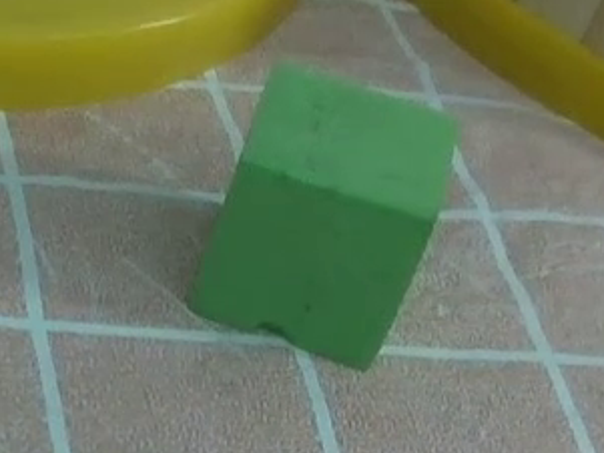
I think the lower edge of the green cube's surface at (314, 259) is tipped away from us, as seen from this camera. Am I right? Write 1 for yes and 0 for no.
1
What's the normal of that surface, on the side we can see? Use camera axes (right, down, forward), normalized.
(-0.14, 0.54, -0.83)
